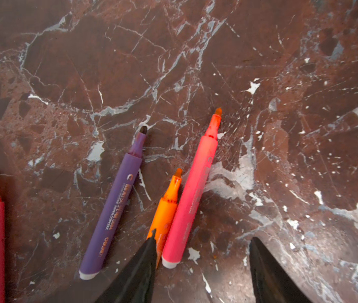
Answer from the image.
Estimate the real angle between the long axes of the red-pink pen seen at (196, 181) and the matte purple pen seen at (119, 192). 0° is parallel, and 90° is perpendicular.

1°

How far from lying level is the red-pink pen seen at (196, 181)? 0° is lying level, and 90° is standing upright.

1°

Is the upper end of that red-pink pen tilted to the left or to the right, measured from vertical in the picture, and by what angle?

18° to the right

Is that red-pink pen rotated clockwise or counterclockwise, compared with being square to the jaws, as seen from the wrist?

clockwise

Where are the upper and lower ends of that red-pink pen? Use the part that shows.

(220, 108) and (168, 268)

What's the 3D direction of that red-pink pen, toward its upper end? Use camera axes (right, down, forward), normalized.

[0.34, -0.94, 0.07]

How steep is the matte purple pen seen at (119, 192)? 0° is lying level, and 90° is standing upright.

1°

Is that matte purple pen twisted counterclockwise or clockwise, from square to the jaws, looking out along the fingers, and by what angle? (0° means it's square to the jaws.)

24° clockwise

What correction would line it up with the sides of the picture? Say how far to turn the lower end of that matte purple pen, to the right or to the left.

turn it 21° to the right

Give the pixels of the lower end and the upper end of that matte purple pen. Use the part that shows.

(85, 279) and (145, 126)

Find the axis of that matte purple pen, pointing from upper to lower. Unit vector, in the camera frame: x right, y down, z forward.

[-0.35, 0.93, -0.07]

